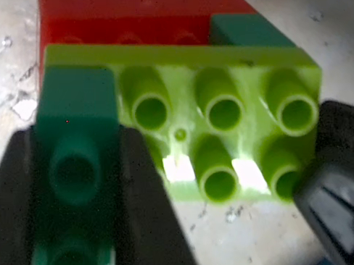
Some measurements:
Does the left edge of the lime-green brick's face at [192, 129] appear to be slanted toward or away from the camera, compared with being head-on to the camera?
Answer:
toward
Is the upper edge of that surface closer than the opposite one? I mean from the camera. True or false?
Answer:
true
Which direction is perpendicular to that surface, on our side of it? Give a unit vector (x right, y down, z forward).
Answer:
(0.19, 0.53, -0.83)
